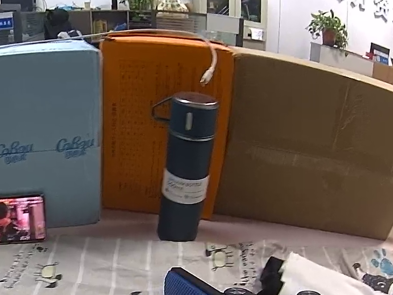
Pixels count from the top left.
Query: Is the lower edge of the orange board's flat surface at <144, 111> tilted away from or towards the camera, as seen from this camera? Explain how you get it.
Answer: Normal (right, down, forward): [0.08, 0.36, -0.93]
Result: Away from the camera.
